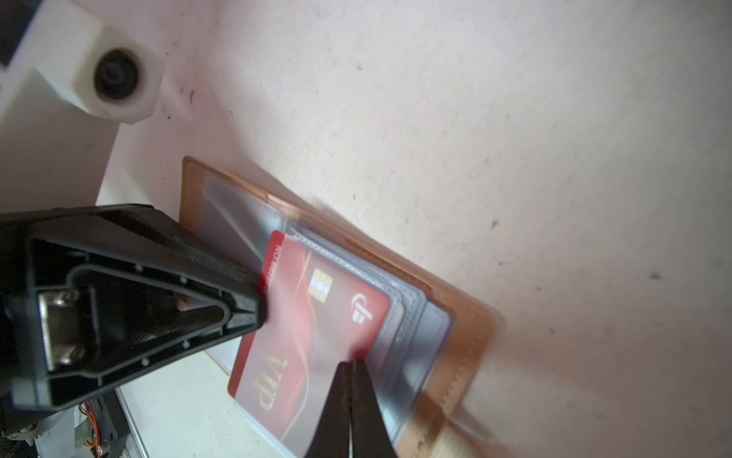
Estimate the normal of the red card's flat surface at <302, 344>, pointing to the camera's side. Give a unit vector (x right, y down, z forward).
x=-0.40, y=0.08, z=-0.91

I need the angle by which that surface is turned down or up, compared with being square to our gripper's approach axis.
up by 21 degrees

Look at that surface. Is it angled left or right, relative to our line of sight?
left

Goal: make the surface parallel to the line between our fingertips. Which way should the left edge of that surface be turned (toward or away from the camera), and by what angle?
turn it toward the camera by 27 degrees

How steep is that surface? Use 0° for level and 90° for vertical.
4 degrees

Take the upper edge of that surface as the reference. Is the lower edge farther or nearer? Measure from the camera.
farther

